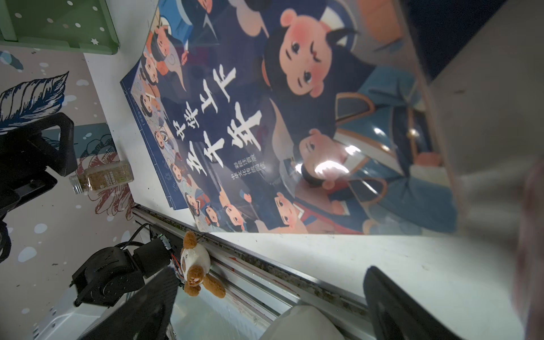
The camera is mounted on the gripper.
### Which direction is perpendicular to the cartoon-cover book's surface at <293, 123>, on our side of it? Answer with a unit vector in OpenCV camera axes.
[-0.62, 0.37, -0.69]

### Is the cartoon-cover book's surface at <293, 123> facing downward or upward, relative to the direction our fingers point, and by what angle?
0°

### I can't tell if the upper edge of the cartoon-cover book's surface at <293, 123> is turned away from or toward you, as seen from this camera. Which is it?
Toward

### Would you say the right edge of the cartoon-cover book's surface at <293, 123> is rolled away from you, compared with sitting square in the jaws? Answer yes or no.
No

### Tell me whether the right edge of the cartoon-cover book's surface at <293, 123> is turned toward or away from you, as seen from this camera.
Toward

